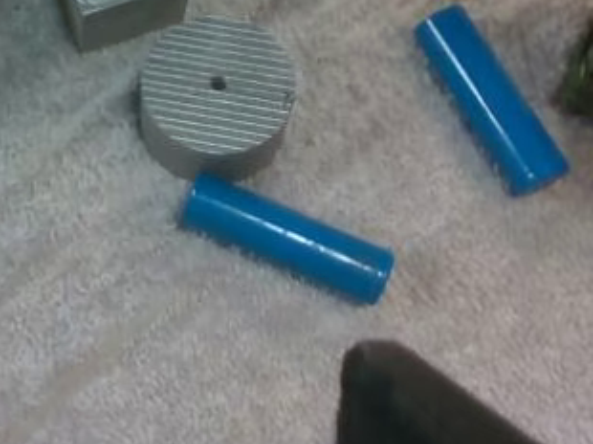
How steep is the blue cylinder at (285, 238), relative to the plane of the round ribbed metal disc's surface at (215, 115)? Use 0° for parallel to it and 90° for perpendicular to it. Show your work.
Ends: right (387, 282); left (189, 196)
Axis, left to right (right, down, forward): (0.92, 0.39, 0.05)
Other normal: (0.14, -0.30, -0.94)
Result: 2 deg

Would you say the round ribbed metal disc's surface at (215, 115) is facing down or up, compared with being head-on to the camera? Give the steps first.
Normal (right, down, forward): (0.14, -0.30, -0.94)
Result: up

